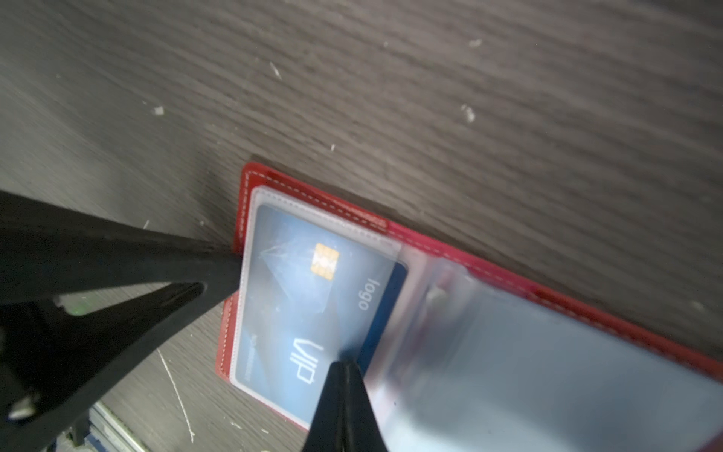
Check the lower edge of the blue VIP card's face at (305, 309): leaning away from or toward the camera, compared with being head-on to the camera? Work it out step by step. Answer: Normal (right, down, forward): [-0.27, 0.23, -0.94]
Result: Away from the camera
